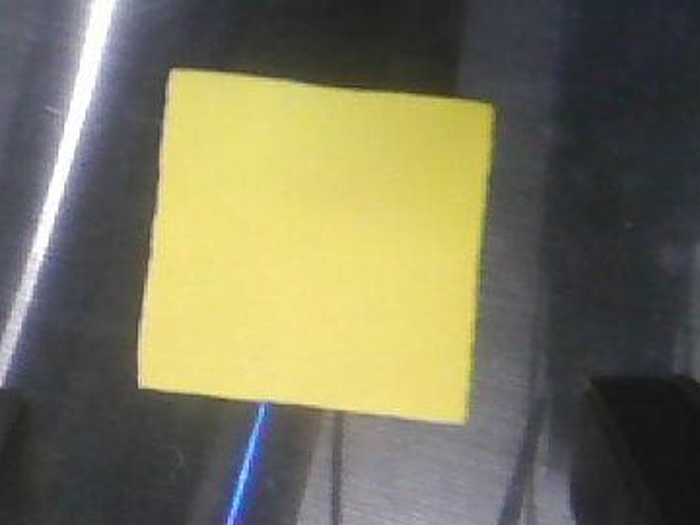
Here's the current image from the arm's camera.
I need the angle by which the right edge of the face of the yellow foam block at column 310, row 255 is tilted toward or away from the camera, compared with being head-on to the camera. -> Toward by 2 degrees.
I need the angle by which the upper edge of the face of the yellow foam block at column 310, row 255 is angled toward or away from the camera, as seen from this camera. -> Away by 1 degree.
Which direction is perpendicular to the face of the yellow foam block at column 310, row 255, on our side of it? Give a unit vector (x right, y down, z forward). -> [0.01, -0.01, -1.00]
